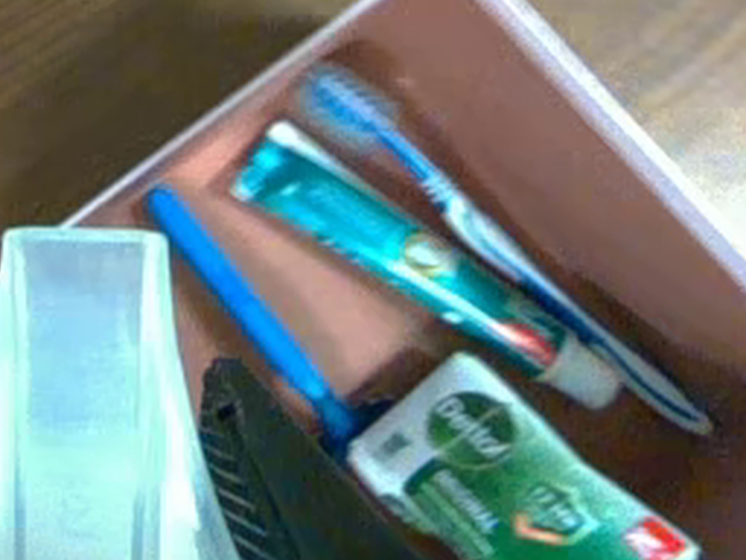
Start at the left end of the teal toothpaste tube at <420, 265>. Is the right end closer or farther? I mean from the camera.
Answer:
farther
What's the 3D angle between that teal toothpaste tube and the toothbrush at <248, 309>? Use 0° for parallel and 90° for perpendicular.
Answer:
16°
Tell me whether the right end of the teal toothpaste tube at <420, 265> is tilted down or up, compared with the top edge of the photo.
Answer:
down
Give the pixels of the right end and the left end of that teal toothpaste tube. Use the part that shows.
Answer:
<615, 395> and <251, 154>
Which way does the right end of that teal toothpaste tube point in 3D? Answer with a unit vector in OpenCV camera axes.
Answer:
x=0.83, y=0.55, z=0.11
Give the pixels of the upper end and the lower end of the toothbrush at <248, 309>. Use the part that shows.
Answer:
<152, 190> and <354, 439>
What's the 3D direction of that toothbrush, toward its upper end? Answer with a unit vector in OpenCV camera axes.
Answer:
x=-0.64, y=-0.76, z=-0.06
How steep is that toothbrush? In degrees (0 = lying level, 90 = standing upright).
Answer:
3°
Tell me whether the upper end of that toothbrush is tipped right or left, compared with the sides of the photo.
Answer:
left
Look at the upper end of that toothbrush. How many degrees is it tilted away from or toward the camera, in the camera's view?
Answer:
toward the camera by 1°
